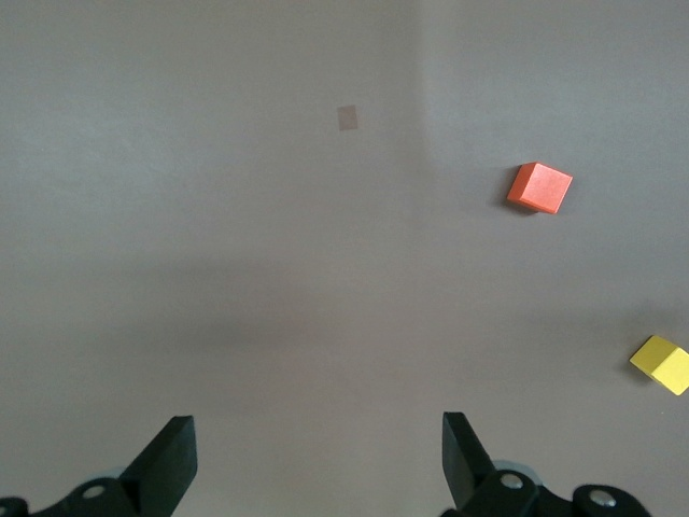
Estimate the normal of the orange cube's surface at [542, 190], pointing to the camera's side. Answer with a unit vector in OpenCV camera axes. [0.00, 0.12, -0.99]
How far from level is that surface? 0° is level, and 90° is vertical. 4°
